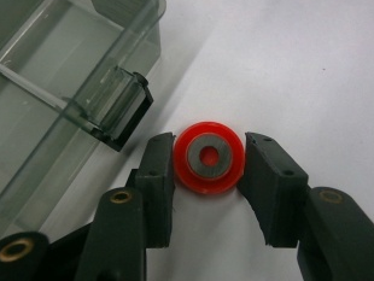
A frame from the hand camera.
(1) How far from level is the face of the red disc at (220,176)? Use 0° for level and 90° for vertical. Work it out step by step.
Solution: Normal (right, down, forward): [-0.03, -0.06, -1.00]
Up: [0.04, -0.20, -0.98]
Result: 9 degrees
